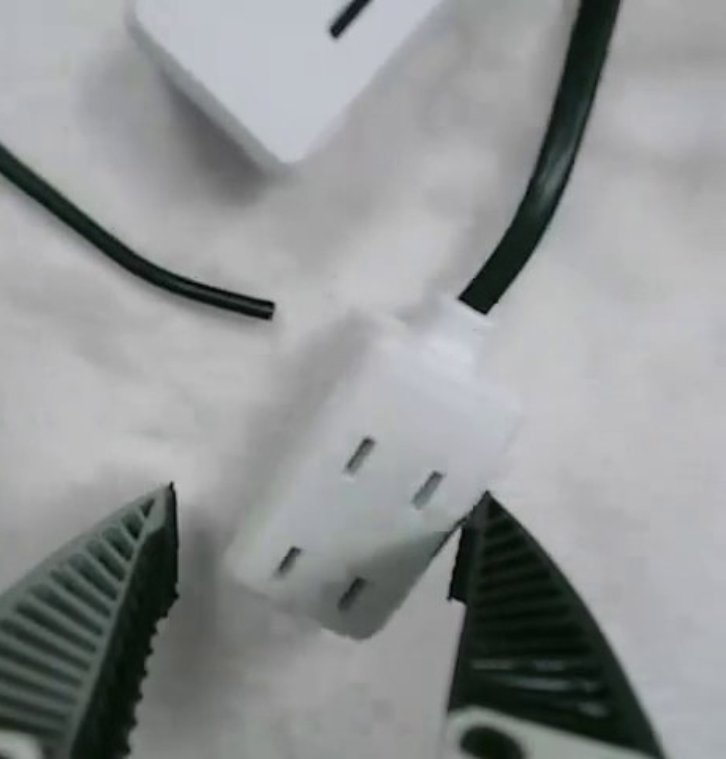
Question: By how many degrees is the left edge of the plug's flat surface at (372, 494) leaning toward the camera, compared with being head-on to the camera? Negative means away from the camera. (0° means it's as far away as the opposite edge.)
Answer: 9

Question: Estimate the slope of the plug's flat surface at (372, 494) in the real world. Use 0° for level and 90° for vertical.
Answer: 7 degrees

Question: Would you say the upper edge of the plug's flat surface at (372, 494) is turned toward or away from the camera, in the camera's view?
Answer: Toward

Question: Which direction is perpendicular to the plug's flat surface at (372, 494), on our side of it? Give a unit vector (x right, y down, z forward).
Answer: [0.14, 0.27, -0.95]

